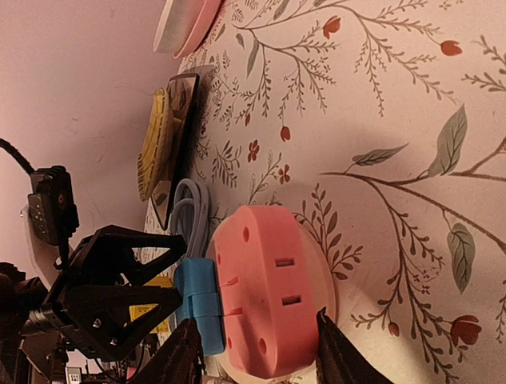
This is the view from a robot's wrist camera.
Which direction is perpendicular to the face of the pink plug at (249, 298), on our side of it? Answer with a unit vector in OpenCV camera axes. (-0.89, -0.07, -0.44)
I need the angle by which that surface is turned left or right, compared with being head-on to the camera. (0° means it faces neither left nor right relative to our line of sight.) 65 deg left
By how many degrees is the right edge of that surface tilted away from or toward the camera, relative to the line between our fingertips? 63 deg toward
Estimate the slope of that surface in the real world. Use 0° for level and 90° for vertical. 5 deg
